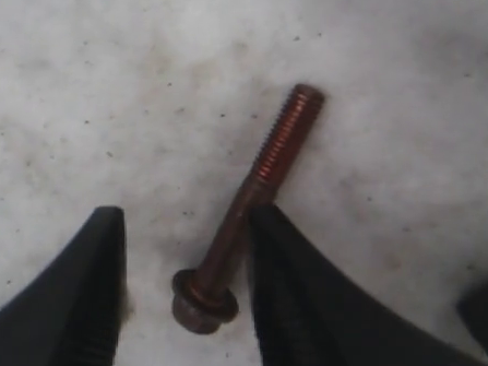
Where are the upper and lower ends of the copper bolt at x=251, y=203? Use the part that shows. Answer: x=313, y=86 and x=185, y=328
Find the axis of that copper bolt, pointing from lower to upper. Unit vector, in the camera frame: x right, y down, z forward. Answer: x=0.45, y=-0.84, z=-0.30
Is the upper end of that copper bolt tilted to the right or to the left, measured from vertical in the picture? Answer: Right
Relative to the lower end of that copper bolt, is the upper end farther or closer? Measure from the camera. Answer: Closer
